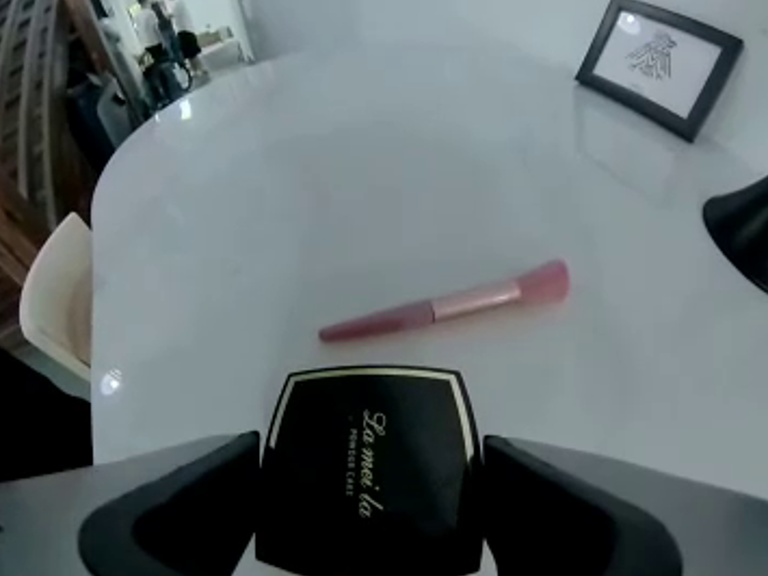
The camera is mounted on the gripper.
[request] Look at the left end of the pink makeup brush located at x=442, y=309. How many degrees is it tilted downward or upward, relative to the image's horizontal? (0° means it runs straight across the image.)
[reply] Downward by 13 degrees.
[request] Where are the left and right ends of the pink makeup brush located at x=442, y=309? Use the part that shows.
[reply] x=318, y=337 and x=570, y=277
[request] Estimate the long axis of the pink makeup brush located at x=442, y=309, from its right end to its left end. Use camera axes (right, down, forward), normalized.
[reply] (-0.97, 0.22, -0.01)
